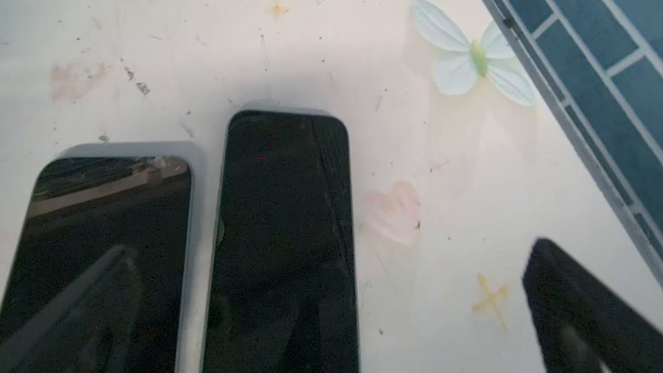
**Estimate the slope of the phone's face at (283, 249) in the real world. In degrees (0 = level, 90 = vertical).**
1°

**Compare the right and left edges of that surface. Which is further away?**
The right edge

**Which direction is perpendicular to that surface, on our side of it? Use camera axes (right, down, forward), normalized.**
(0.26, -0.25, -0.93)

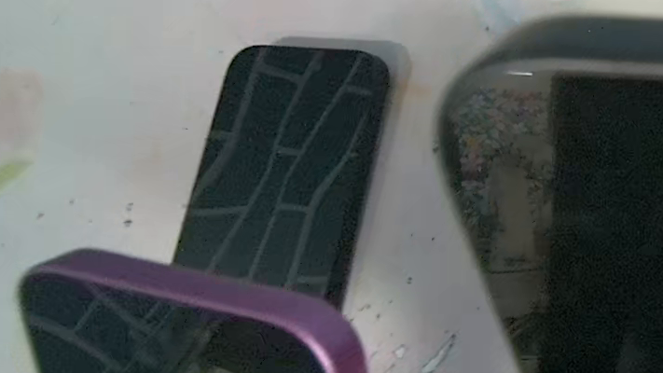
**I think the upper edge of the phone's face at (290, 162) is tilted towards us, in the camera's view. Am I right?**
No

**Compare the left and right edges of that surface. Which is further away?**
The left edge

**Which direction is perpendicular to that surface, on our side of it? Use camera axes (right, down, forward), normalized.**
(-0.64, -0.19, -0.74)

